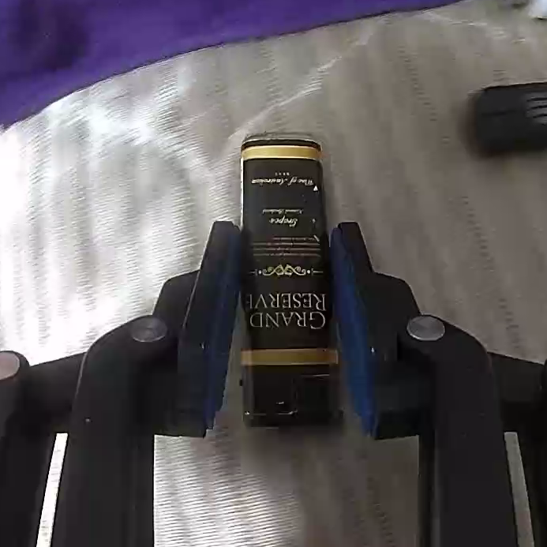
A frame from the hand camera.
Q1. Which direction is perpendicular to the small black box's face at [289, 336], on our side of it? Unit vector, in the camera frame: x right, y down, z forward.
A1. (-0.03, -0.18, -0.98)

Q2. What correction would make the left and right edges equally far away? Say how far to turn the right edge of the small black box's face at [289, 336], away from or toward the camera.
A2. 0°

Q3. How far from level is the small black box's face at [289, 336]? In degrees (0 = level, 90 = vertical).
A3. 4°

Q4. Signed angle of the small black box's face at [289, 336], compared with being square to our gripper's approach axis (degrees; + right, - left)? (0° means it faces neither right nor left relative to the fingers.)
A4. -2

